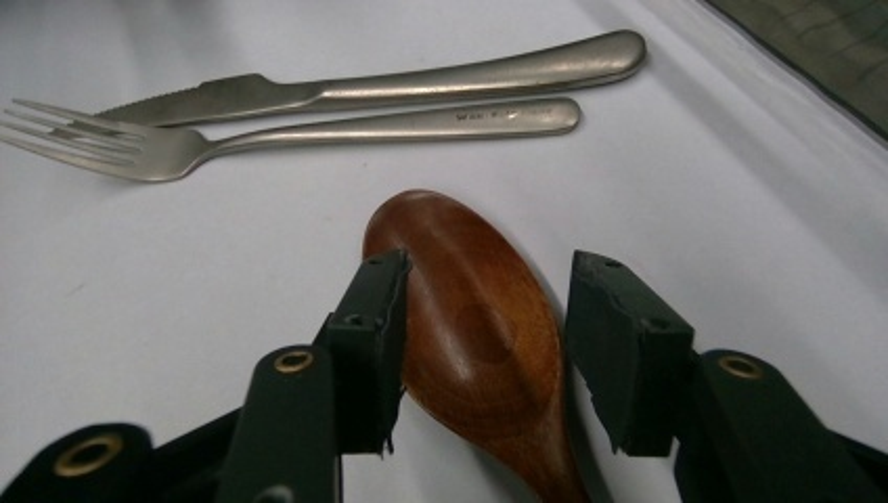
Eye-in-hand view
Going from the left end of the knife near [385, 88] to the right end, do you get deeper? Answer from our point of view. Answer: No.
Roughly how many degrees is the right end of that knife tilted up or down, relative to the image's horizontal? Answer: 5 degrees up.
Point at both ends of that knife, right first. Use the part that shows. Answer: [645, 65] and [99, 116]
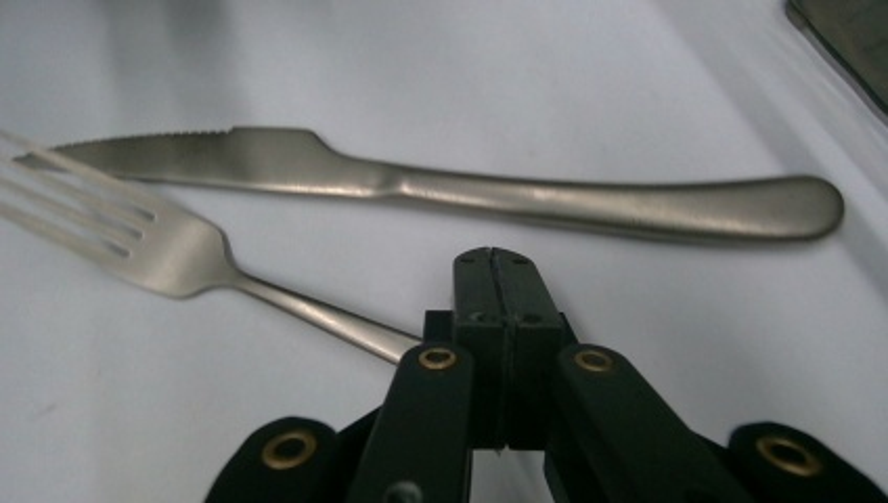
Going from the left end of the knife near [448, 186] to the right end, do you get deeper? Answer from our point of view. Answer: No.
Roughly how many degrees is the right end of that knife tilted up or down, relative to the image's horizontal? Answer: 7 degrees down.
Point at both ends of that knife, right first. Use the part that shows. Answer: [838, 233] and [57, 139]
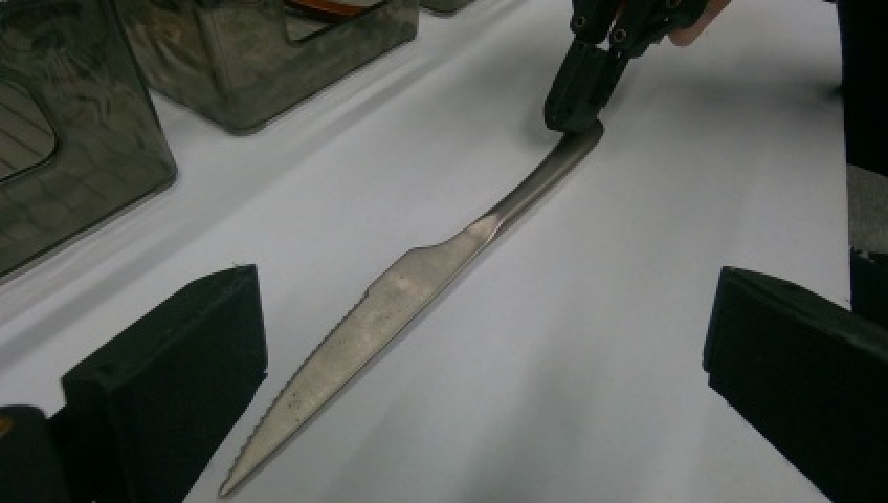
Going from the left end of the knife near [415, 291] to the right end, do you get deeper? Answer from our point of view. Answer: Yes.
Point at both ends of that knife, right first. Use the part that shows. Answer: [602, 125] and [205, 478]
